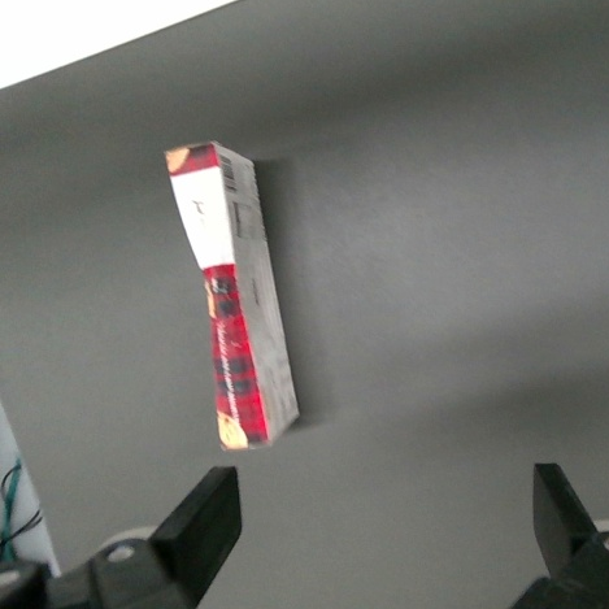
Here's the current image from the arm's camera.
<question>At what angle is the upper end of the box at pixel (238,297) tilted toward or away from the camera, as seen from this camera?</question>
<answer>1° toward.</answer>
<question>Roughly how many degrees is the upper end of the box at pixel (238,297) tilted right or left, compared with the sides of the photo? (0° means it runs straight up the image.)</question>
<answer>11° left.</answer>
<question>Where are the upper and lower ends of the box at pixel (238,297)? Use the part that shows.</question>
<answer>(209,142) and (266,445)</answer>
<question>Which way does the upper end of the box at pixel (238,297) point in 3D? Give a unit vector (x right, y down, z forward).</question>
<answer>[-0.17, -0.98, -0.05]</answer>
